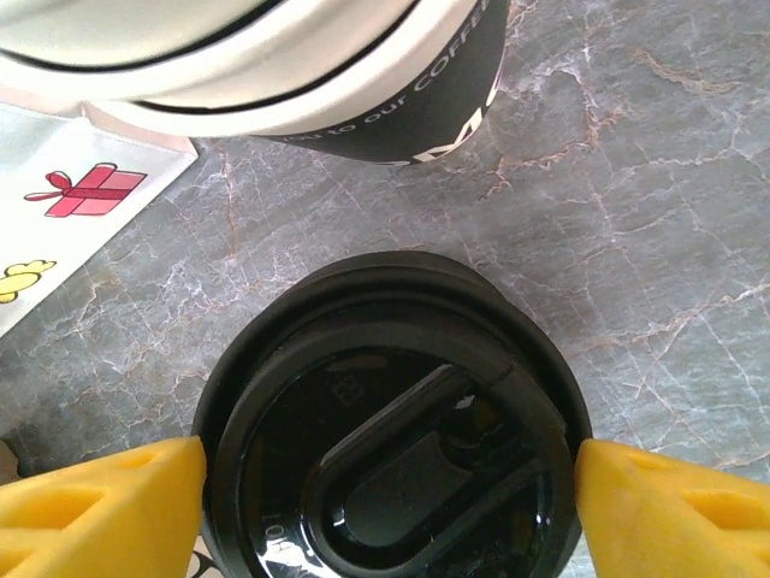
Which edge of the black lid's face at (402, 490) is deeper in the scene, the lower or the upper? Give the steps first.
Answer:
Normal (right, down, forward): x=-0.10, y=0.14, z=-0.99
Result: lower
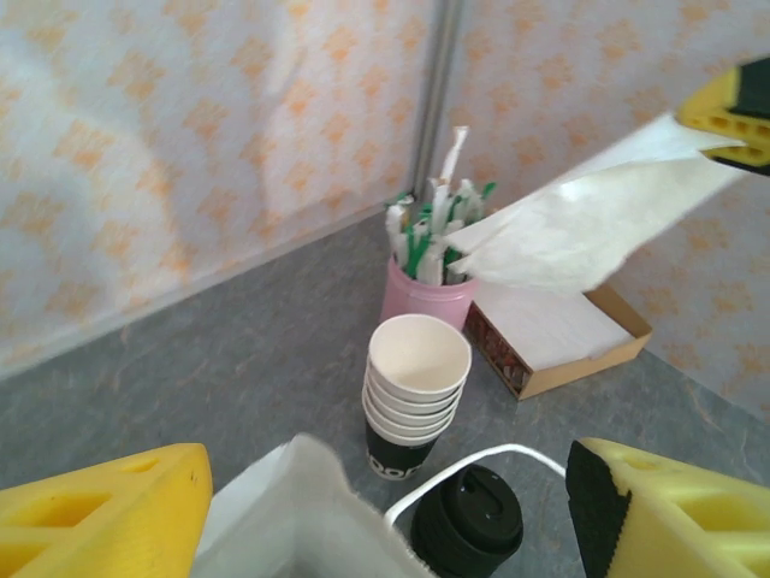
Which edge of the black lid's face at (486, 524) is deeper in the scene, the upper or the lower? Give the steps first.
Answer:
Normal (right, down, forward): x=0.40, y=-0.76, z=-0.52
Result: upper
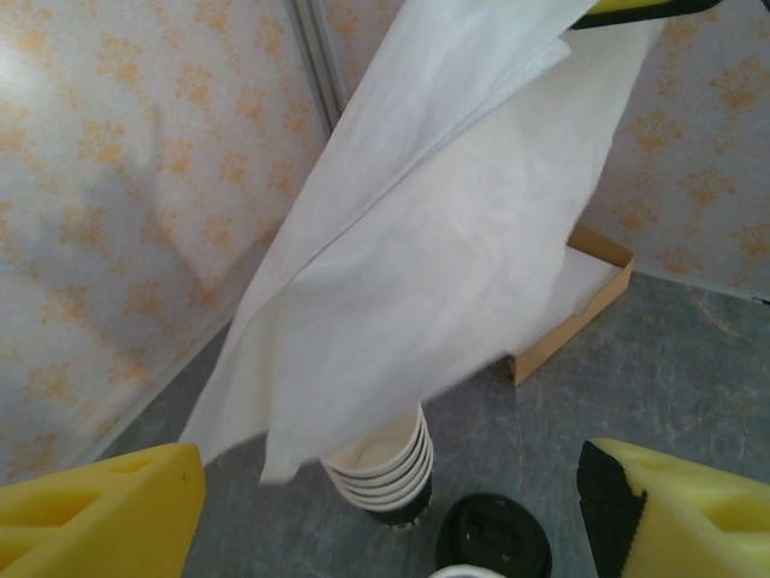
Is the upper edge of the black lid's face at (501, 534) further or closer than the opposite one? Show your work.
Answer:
Normal (right, down, forward): x=0.11, y=-0.79, z=-0.60
Result: further
